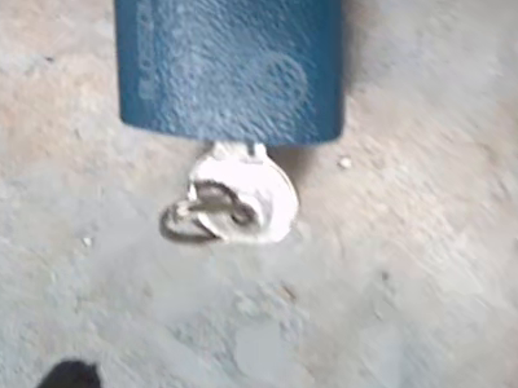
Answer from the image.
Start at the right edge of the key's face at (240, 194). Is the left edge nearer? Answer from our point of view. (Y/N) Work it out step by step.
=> Normal (right, down, forward): [-0.10, 0.56, -0.82]
Result: N
